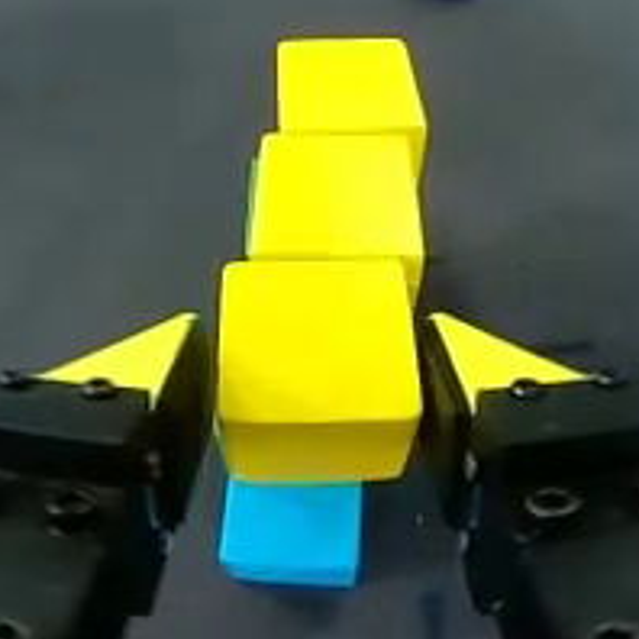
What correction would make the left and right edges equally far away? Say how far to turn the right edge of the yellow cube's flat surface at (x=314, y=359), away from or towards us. Turn it 4 degrees away from us.
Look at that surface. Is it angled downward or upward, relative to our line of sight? Upward.
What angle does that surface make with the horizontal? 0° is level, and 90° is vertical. 3 degrees.
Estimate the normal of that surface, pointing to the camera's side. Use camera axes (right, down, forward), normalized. x=-0.06, y=-0.50, z=-0.86
